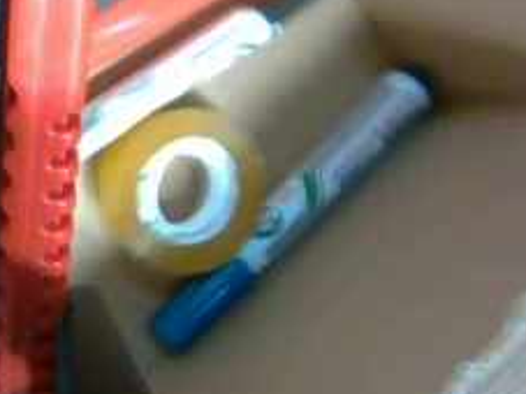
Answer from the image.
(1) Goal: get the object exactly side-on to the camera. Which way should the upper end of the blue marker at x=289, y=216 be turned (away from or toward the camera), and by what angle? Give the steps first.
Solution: Ends: upper x=419, y=78; lower x=166, y=345
Axis, lower to upper (right, down, forward): [0.63, -0.69, 0.35]
Result: turn it 21 degrees toward the camera
